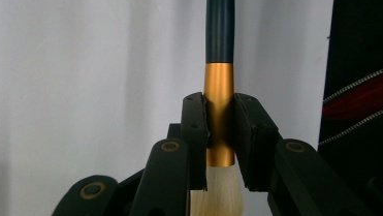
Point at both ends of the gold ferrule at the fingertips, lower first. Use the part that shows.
(220, 166) and (218, 63)
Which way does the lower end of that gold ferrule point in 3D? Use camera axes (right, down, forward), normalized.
(0.04, 1.00, 0.08)
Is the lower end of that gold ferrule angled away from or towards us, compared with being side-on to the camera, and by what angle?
7° away from us
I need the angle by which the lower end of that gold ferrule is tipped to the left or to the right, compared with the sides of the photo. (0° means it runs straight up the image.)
1° to the right
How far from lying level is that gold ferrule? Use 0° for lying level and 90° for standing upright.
1°
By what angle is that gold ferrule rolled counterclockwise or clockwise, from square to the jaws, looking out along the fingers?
2° counterclockwise
